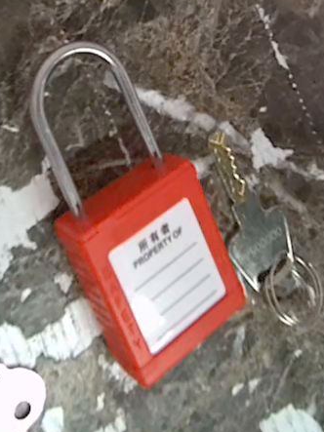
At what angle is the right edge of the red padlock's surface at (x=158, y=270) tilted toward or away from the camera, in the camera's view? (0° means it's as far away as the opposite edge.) Away from the camera by 30 degrees
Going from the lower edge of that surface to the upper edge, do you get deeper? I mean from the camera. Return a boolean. False
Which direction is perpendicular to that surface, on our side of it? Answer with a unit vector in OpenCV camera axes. (0.49, 0.18, -0.85)
